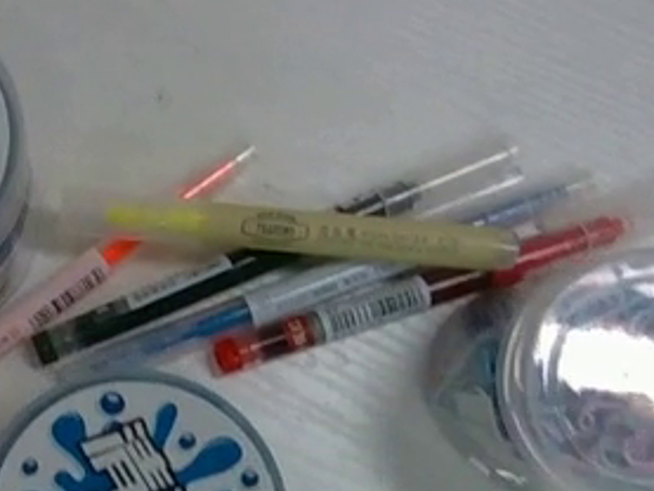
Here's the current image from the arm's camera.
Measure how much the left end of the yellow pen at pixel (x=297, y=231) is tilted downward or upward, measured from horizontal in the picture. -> 5° upward
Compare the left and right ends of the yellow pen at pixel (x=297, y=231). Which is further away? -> The right end
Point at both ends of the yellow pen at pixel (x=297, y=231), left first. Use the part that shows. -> (x=99, y=213) and (x=518, y=252)
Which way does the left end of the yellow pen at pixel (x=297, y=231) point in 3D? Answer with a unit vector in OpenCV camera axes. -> x=-0.97, y=-0.12, z=-0.23
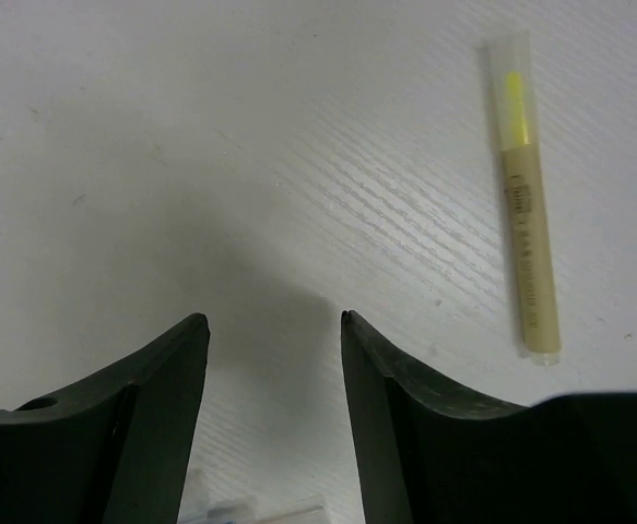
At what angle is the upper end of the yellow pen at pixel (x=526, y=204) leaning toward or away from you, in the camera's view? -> 2° toward me
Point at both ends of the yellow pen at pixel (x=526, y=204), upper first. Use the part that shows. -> (x=506, y=36) and (x=544, y=365)
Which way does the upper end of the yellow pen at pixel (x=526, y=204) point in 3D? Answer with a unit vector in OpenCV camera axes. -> x=-0.15, y=-0.98, z=-0.08
